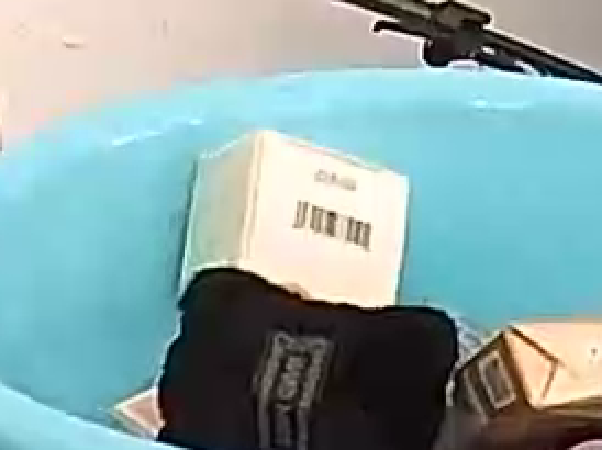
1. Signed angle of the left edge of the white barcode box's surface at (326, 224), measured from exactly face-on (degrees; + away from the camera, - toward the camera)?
-32
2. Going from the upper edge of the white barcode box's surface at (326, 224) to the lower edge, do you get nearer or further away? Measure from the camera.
Nearer.
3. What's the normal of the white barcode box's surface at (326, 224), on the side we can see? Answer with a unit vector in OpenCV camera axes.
(0.50, -0.21, -0.84)
